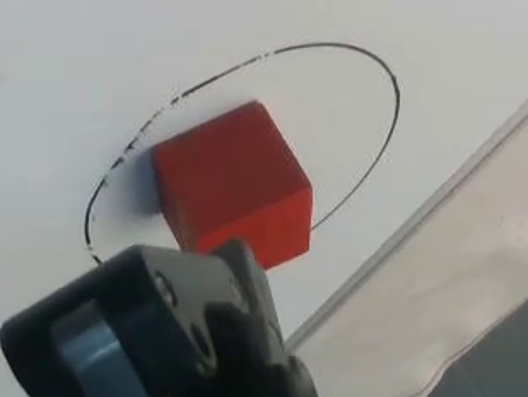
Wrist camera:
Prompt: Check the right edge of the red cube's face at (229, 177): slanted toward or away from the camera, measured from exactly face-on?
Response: toward the camera

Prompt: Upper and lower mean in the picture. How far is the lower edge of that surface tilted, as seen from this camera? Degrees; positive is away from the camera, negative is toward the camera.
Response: -34

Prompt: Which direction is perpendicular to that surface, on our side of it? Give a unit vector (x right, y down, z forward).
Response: x=-0.09, y=-0.53, z=-0.84

